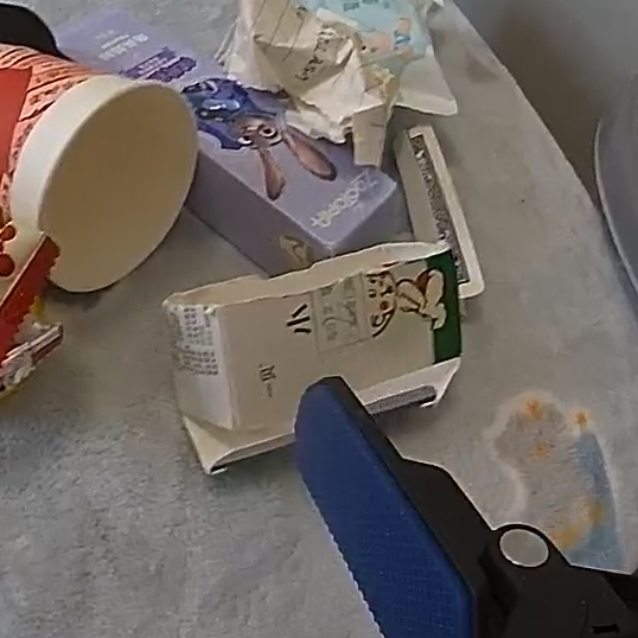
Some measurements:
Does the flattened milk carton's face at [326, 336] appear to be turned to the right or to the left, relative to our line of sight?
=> To the right.
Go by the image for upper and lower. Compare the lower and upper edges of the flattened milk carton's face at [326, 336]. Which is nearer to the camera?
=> The upper edge.
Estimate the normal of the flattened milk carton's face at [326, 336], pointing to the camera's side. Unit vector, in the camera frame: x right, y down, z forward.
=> [0.43, 0.17, -0.89]
